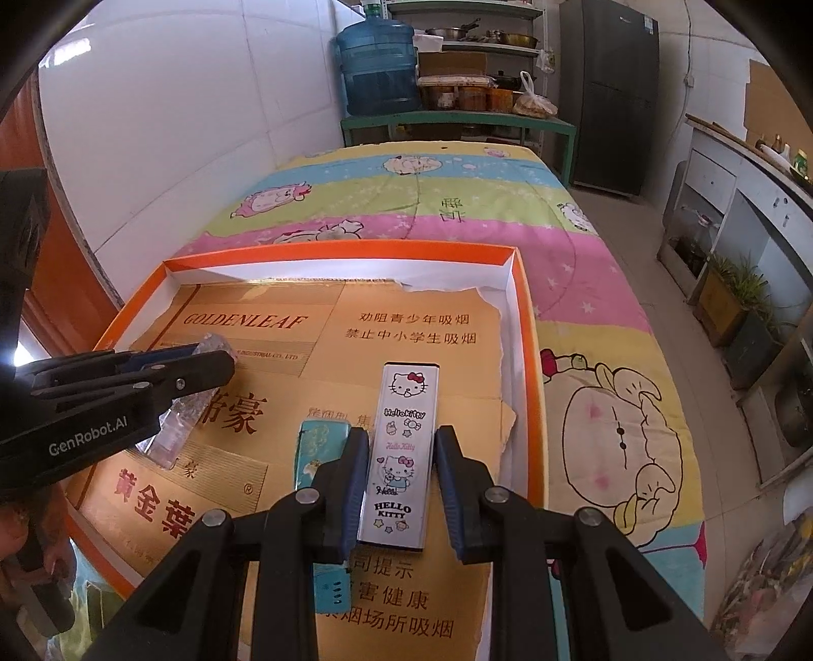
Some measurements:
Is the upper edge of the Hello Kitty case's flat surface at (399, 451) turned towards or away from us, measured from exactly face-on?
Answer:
Away from us.
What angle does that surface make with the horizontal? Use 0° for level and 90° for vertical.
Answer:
6°.
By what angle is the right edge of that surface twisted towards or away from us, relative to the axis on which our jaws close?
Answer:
6° towards us.
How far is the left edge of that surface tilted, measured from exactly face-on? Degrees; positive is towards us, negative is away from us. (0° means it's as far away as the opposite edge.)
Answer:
-7
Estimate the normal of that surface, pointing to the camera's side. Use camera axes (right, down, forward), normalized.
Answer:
(-0.09, -0.62, -0.78)
